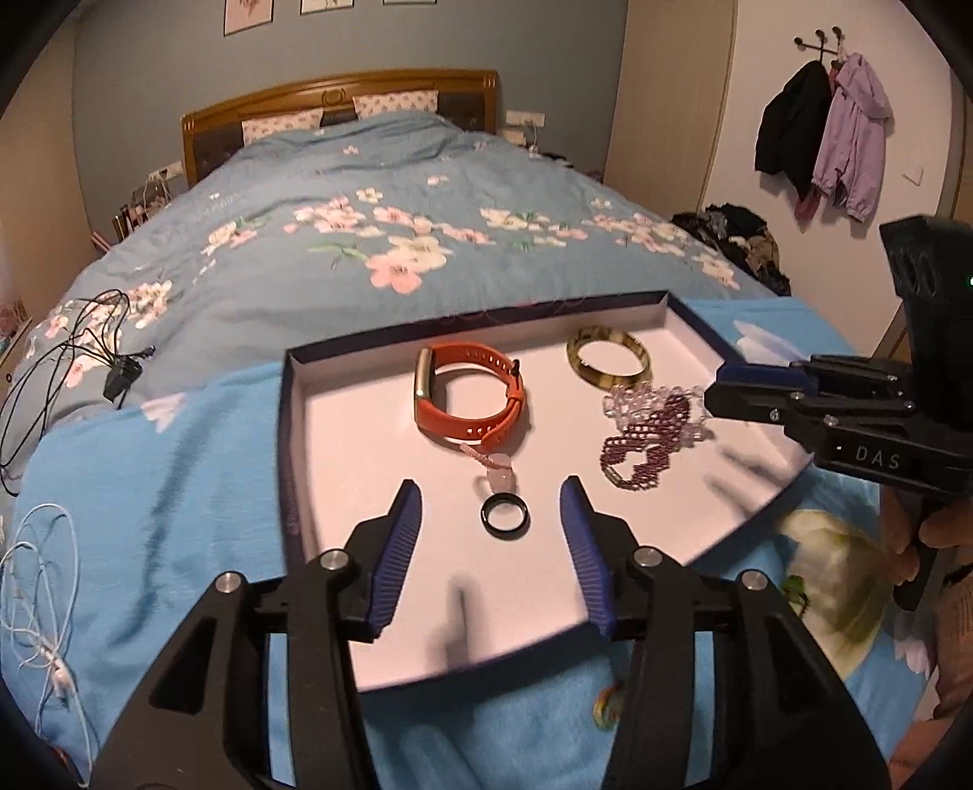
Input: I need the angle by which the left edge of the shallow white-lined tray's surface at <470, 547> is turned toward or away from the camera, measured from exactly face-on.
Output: toward by 2°
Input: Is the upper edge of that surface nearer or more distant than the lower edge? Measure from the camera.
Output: more distant
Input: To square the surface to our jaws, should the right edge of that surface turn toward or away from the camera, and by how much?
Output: turn it toward the camera by 3°
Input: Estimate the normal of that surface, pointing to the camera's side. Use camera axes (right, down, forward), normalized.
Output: (0.07, -0.69, -0.72)
